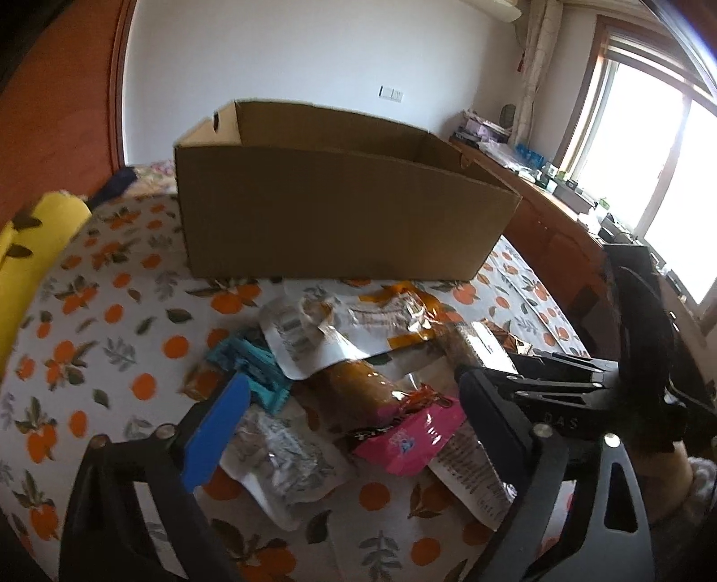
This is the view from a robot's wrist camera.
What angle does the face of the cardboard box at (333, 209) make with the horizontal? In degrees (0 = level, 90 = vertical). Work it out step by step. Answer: Normal (right, down, forward): x=0.22, y=0.75, z=-0.62
Up: x=0.24, y=-0.70, z=-0.67
Result: 87 degrees
